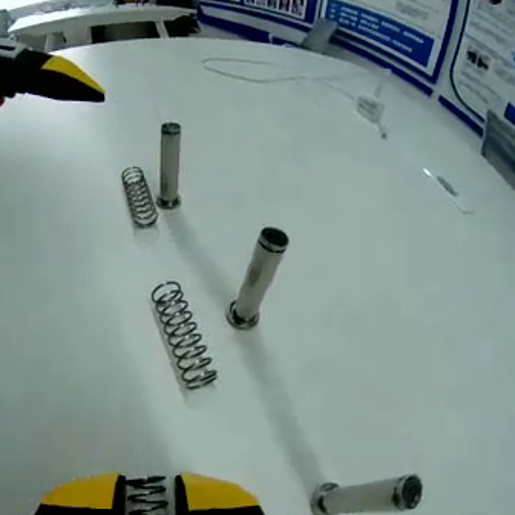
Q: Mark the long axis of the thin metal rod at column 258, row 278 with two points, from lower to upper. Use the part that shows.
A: column 237, row 328 and column 277, row 228
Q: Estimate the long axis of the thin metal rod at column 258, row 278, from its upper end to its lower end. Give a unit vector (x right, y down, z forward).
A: x=-0.24, y=0.65, z=0.72
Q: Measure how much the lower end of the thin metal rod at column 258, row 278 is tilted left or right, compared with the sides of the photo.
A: left by 21 degrees
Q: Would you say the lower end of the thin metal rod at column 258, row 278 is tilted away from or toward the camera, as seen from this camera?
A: away
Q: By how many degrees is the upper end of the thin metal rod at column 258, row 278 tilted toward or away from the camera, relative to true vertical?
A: toward by 1 degree
